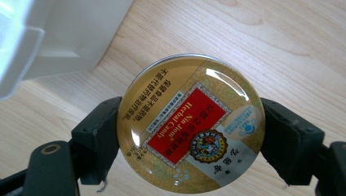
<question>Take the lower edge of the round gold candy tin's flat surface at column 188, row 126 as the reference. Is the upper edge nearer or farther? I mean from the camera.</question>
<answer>nearer</answer>
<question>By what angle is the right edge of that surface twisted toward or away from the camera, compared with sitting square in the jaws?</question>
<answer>2° toward</answer>
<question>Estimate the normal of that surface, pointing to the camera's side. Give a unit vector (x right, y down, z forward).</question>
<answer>(-0.02, 0.18, -0.98)</answer>
